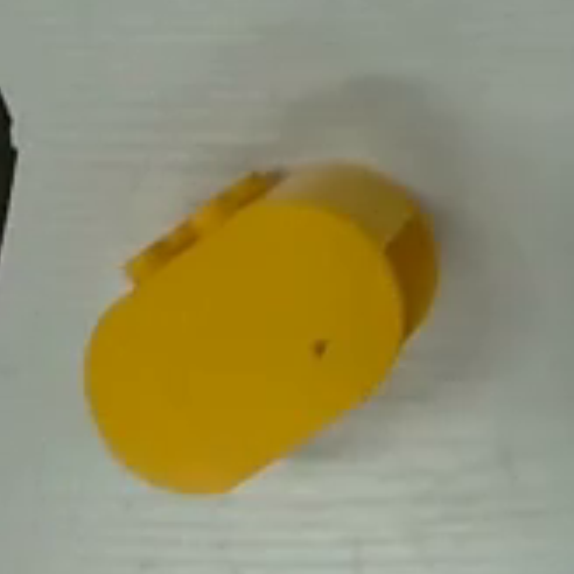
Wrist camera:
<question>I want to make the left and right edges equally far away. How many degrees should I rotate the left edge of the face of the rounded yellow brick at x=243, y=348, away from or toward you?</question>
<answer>Turn it toward me by 22°.</answer>
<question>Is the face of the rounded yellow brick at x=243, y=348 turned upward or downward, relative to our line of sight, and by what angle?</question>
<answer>Downward by 20°.</answer>
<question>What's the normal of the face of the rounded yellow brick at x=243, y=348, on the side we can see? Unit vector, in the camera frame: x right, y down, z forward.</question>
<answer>x=-0.33, y=0.28, z=-0.90</answer>
